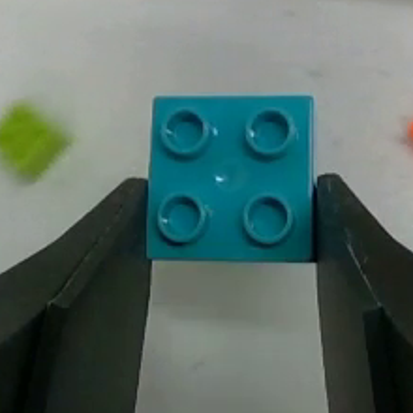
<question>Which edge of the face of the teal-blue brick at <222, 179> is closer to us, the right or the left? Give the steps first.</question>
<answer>Normal (right, down, forward): [-0.16, -0.15, -0.98]
Result: right</answer>
